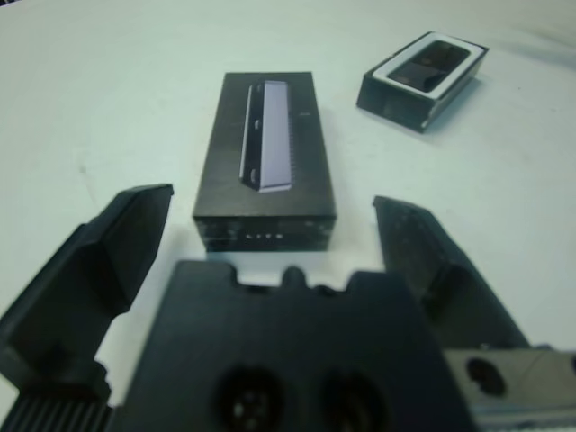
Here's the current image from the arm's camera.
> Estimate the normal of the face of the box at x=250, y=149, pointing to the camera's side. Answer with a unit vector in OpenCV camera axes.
[0.02, -0.59, -0.80]
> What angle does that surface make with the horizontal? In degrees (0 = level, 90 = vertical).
1 degree
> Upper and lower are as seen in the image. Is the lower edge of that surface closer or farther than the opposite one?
closer
